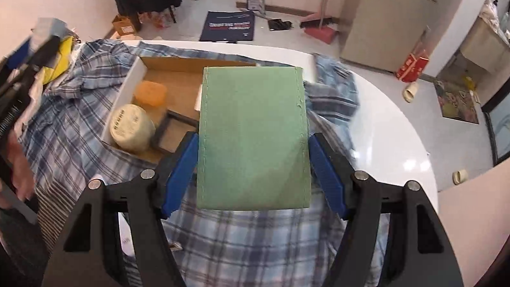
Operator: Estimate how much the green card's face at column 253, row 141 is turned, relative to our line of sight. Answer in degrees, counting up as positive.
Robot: 7
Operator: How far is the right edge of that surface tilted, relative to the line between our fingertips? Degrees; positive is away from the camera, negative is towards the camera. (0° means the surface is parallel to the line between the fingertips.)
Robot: 0
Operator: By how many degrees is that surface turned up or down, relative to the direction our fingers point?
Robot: Up by 38°.
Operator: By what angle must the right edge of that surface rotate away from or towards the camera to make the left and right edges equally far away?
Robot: 0°.
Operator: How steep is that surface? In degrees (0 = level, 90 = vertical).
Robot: 13°.
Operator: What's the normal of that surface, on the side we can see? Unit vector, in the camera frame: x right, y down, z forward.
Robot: x=0.01, y=-0.11, z=-0.99
